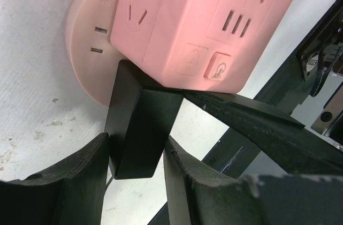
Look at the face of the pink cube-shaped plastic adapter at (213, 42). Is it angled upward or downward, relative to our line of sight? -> Down.
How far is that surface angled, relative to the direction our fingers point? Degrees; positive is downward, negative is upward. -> -14
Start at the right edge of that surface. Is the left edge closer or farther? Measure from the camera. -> Closer.
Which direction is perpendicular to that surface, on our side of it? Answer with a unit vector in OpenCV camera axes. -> (0.53, 0.53, -0.66)
